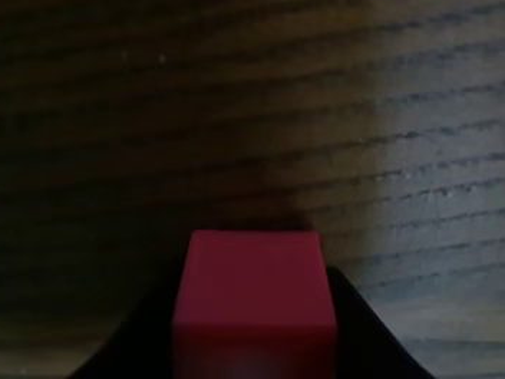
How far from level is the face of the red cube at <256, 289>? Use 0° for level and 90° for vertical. 84 deg
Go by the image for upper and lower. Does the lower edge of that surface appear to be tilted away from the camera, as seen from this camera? No
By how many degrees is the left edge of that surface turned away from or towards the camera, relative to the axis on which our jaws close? Towards by 1 deg
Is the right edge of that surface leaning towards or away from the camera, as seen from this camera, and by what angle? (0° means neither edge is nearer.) Away by 4 deg
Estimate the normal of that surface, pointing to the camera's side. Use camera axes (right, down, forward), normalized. [0.04, -0.86, -0.52]
